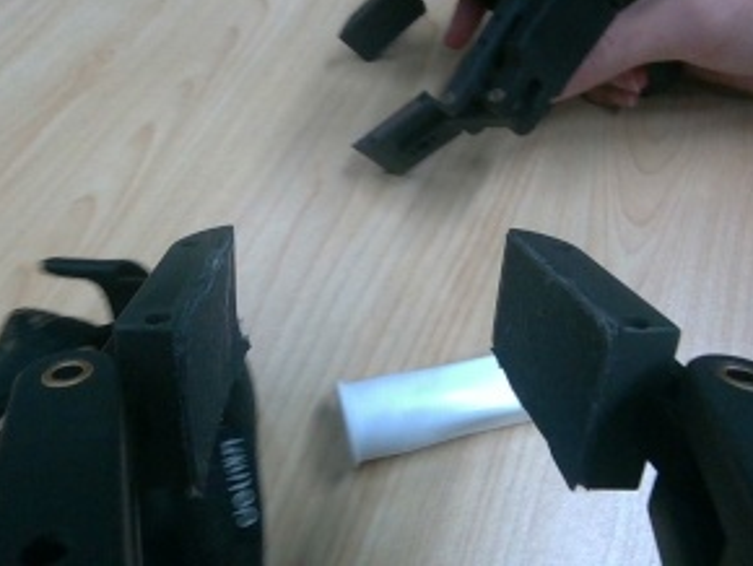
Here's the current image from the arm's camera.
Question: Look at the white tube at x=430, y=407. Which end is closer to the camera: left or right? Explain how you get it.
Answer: Ends: left x=344, y=428; right x=518, y=385
Axis, right to left (right, down, forward): (-0.95, 0.20, -0.24)
Result: The left end

